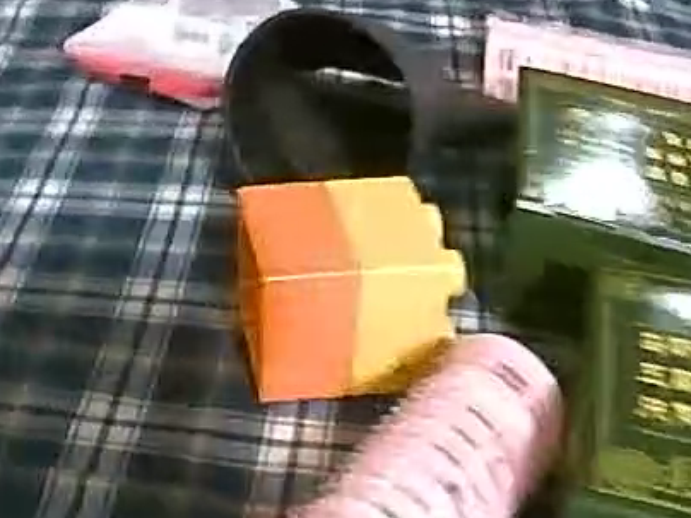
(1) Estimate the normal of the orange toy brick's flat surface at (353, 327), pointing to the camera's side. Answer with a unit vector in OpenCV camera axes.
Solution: [0.23, 0.55, -0.80]
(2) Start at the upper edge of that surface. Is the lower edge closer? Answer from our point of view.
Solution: Nope
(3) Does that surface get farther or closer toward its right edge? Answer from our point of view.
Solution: Farther
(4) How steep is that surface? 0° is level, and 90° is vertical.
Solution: 87 degrees
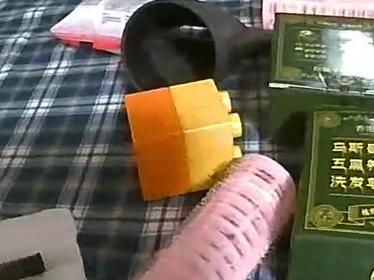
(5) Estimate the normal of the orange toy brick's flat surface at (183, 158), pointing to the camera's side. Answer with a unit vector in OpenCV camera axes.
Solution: [0.19, 0.57, -0.80]
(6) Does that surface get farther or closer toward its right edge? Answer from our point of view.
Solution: Farther
